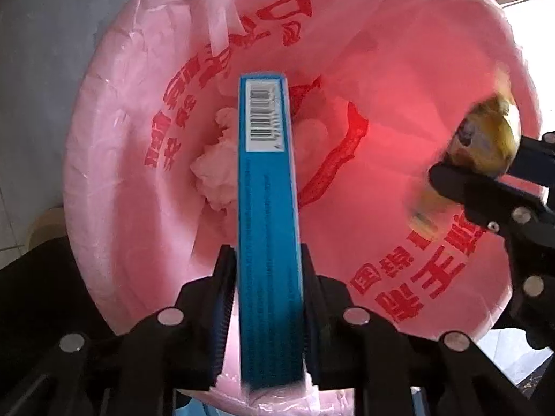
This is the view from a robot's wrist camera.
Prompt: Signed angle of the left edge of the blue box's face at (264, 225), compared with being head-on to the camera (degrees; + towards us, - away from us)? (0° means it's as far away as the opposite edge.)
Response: 2

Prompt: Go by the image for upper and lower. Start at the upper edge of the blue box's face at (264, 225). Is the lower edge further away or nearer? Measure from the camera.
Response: Nearer

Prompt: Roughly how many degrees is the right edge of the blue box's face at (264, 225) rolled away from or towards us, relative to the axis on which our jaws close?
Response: Away from us by 1°

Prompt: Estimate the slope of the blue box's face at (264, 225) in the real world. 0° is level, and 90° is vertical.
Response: 36°

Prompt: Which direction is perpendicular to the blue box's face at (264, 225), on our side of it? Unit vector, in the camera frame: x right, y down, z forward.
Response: [0.07, -0.35, -0.94]

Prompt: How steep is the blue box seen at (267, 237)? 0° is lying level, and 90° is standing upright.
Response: 35°

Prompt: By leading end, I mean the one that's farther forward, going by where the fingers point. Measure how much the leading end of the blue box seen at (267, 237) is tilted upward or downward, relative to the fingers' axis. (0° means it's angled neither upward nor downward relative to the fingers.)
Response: Upward by 48°

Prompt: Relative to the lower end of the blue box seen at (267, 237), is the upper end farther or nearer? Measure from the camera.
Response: Farther

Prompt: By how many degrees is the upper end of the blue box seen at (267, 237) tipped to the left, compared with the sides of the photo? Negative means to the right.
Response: 2

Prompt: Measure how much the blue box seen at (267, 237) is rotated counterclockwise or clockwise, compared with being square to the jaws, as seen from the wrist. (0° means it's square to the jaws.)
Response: Counterclockwise by 2°

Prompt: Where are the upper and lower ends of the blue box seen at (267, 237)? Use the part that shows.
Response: (262, 73) and (272, 400)

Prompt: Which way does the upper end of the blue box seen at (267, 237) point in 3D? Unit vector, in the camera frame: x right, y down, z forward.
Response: [-0.04, -0.93, 0.35]

